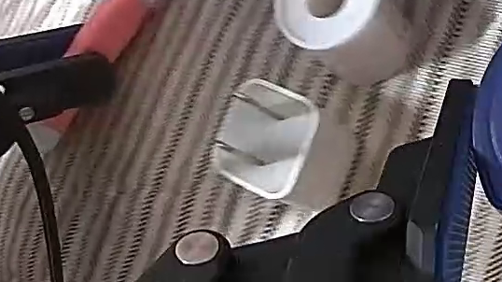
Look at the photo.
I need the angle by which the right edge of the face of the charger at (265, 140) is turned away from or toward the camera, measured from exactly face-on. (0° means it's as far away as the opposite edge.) 29 deg toward
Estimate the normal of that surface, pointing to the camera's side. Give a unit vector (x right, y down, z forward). x=-0.49, y=-0.21, z=-0.85
